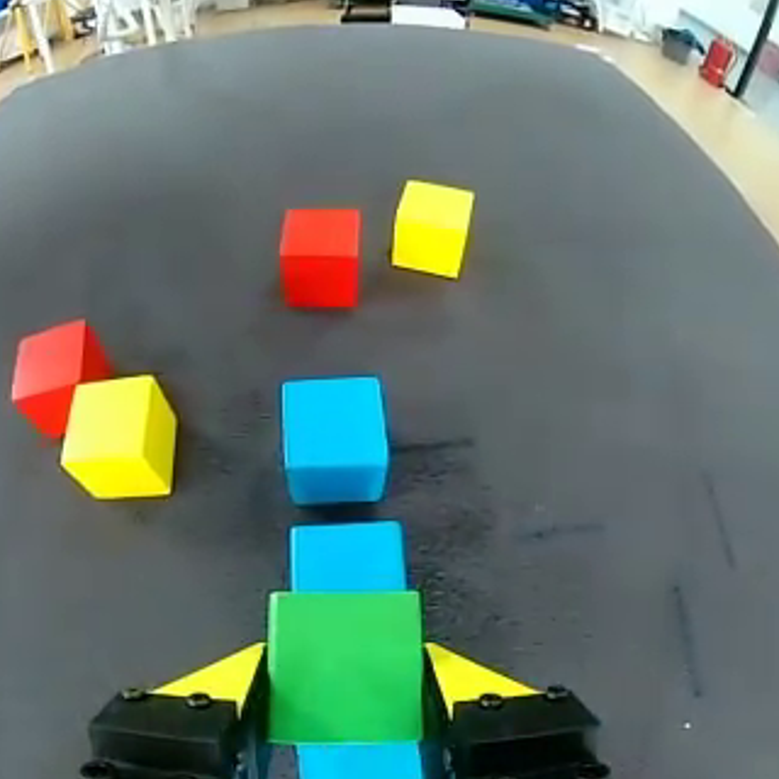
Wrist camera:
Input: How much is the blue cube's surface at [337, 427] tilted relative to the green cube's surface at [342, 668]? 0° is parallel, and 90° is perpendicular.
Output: 3°
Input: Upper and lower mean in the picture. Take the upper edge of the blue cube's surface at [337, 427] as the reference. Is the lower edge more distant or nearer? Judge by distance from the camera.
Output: Nearer
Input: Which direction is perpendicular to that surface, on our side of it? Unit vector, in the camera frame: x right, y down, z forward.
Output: x=0.07, y=-0.49, z=-0.87
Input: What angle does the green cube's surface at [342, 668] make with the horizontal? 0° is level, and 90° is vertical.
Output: 0°
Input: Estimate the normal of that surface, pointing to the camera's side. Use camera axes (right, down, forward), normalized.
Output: x=0.07, y=-0.54, z=-0.84
